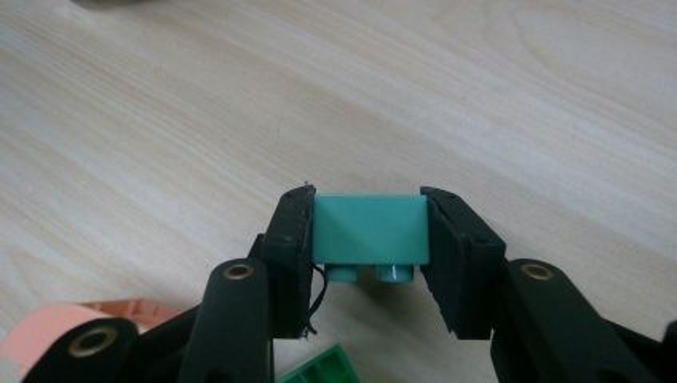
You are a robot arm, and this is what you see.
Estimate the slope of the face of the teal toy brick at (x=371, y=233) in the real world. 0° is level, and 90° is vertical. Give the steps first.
Normal (right, down, forward): [0.03, -0.22, -0.97]
Up: [-0.10, -0.25, -0.96]
Result: 7°
